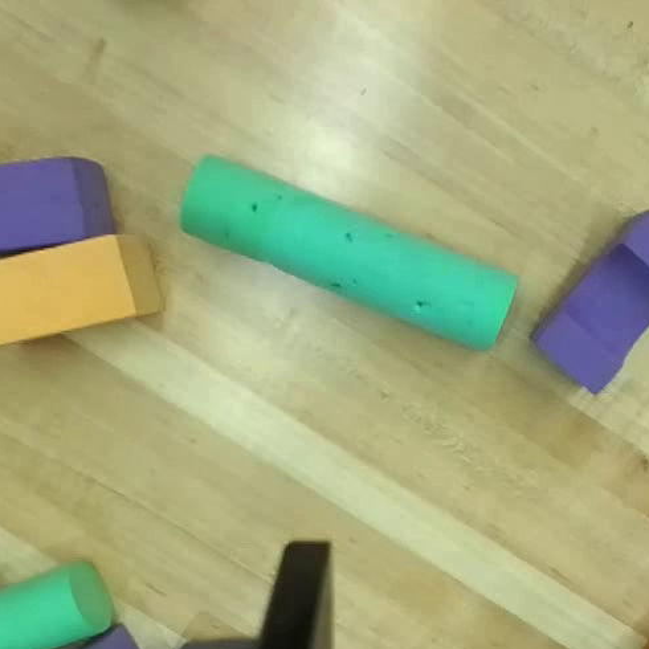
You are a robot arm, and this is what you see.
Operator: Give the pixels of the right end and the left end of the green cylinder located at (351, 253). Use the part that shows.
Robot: (503, 322) and (190, 180)
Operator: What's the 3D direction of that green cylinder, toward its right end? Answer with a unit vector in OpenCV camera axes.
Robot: [0.90, 0.40, -0.17]
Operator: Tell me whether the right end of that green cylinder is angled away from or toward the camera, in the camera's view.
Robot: toward
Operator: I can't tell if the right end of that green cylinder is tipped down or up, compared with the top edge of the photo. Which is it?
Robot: down
